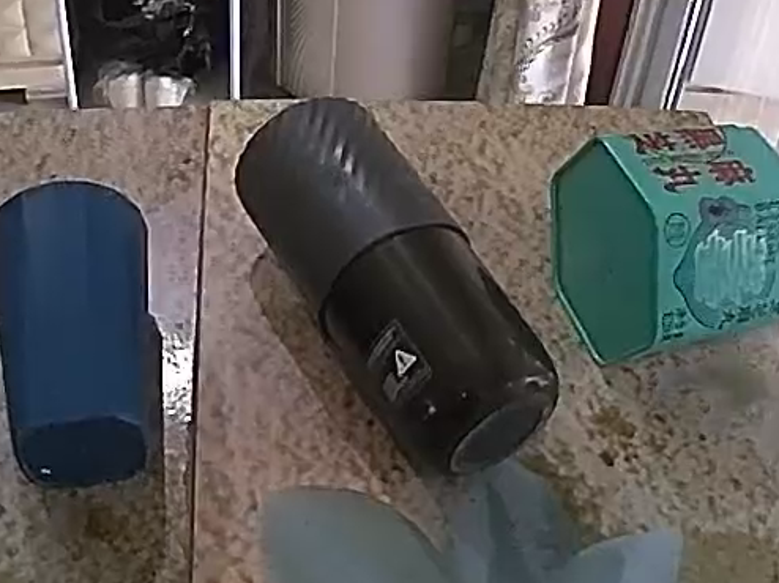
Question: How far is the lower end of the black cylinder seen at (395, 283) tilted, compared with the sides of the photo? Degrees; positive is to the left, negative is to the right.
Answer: -34

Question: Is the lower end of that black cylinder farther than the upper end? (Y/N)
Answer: N

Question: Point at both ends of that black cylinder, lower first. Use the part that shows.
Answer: (508, 455) and (279, 113)

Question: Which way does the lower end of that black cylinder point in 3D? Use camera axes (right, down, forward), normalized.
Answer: x=0.48, y=0.73, z=-0.49

